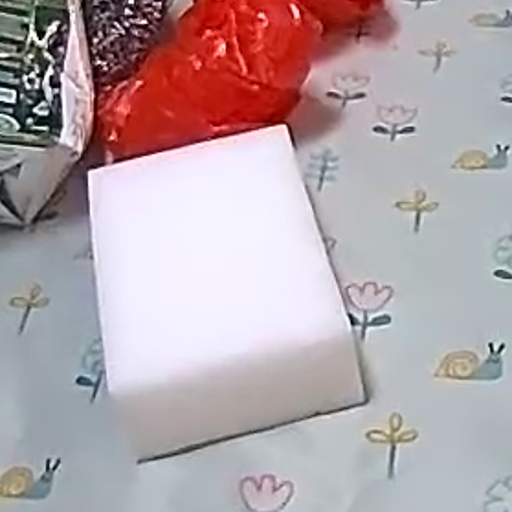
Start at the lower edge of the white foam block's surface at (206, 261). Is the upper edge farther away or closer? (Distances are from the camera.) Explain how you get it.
Normal (right, down, forward): [-0.16, -0.71, -0.68]
Result: Farther away
